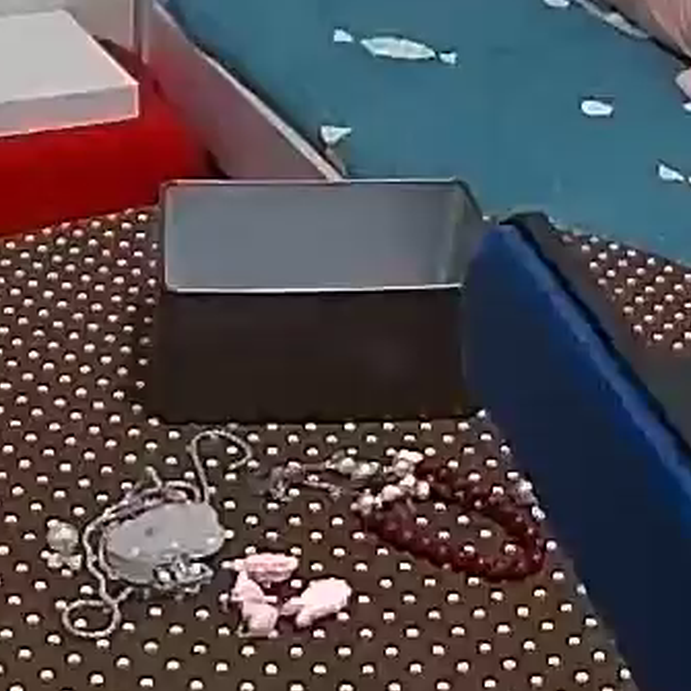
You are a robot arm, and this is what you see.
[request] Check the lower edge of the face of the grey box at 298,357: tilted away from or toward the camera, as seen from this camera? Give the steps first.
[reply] Normal (right, down, forward): x=0.13, y=0.58, z=-0.81
Result: Away
